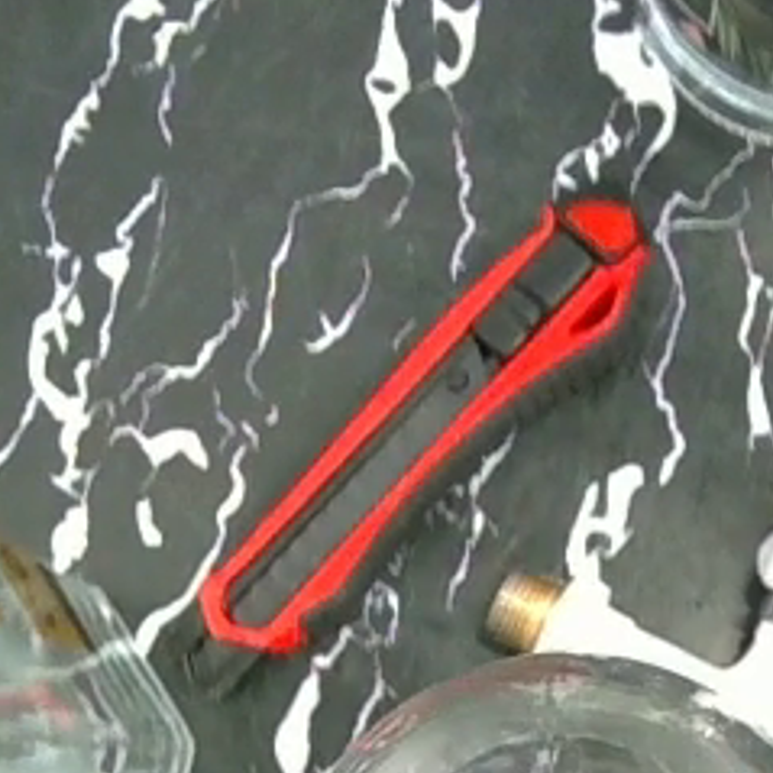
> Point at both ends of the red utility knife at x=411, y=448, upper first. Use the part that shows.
x=638, y=216 and x=189, y=678
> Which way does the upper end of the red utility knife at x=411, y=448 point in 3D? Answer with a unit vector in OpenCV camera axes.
[0.70, -0.71, 0.08]
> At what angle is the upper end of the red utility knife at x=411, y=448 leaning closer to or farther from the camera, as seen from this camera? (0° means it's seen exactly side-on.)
3 degrees farther from the camera
